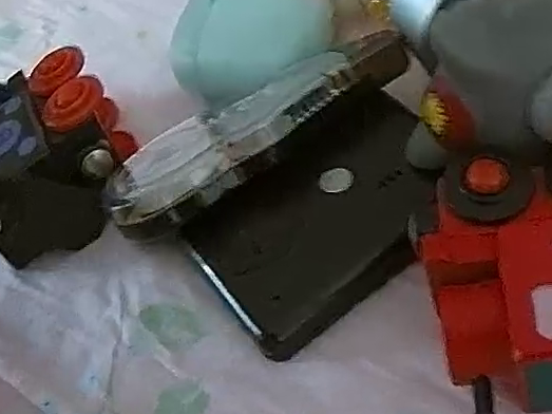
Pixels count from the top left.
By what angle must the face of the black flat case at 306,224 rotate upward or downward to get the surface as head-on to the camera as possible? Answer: Turn it 37° down
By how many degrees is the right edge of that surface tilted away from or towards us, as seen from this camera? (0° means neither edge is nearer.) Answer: 19° towards
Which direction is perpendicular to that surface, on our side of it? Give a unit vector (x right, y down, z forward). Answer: (-0.29, -0.60, -0.75)
